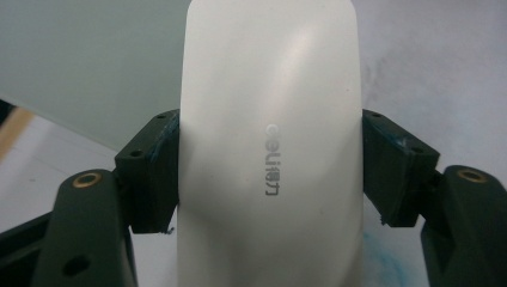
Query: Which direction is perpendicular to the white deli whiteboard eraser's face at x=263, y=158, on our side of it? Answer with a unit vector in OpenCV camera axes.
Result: x=0.02, y=0.04, z=-1.00
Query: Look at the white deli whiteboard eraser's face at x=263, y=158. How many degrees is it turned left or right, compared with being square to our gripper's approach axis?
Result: 1 degree right
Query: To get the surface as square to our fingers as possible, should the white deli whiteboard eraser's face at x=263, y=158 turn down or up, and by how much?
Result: turn it 15 degrees down
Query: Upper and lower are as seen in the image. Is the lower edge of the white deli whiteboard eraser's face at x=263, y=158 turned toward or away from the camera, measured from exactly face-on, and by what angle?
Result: 6 degrees away
